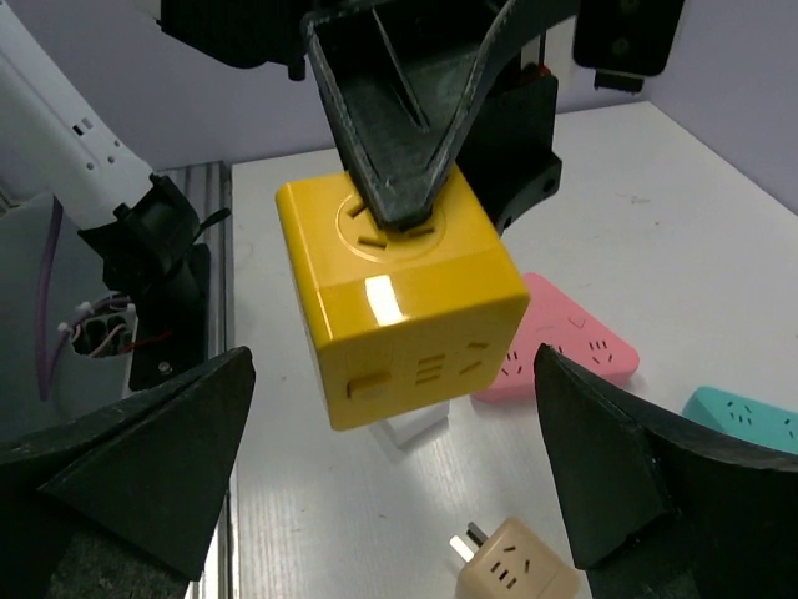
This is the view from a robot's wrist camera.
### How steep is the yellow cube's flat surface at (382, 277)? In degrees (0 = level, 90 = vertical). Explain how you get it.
Normal (right, down, forward): x=0.02, y=-0.51, z=-0.86
Up: x=-0.04, y=-0.68, z=-0.73
Result: 12 degrees.

